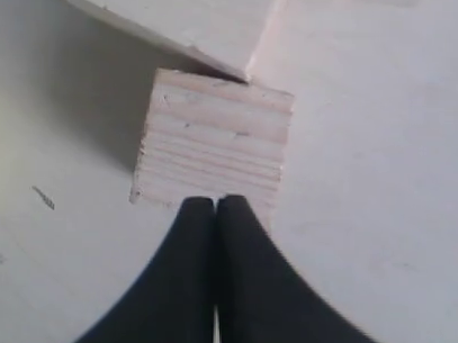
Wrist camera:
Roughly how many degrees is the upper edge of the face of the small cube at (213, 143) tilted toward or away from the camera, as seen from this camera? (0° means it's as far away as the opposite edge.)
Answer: 0°
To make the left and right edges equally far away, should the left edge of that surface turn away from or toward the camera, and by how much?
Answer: turn it toward the camera by 6°
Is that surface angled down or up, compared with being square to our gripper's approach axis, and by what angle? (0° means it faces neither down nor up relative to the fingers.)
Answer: up by 26°
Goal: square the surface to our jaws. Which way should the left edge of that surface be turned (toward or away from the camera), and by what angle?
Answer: turn it toward the camera by 8°
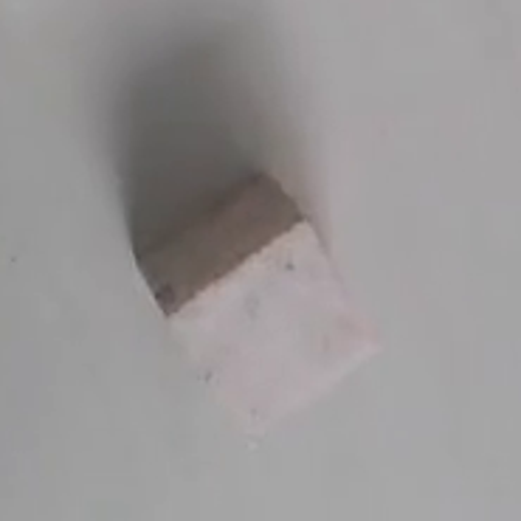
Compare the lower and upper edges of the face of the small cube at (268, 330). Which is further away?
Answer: lower
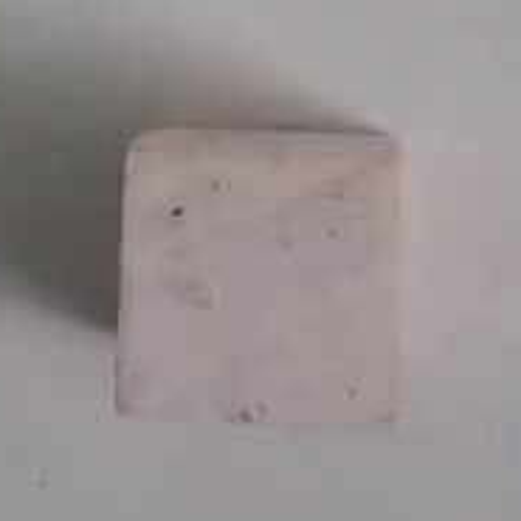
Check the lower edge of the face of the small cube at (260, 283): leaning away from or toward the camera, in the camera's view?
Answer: away
